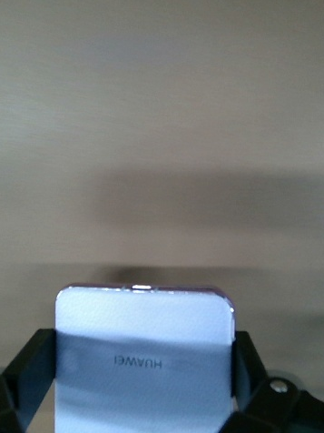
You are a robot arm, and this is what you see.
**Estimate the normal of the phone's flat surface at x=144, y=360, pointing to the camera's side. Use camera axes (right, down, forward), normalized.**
[-0.13, -0.03, -0.99]

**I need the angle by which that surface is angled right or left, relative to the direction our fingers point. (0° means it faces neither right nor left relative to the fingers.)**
Left by 7°.

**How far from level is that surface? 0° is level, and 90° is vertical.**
14°.

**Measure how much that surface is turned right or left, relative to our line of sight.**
Left by 11°.

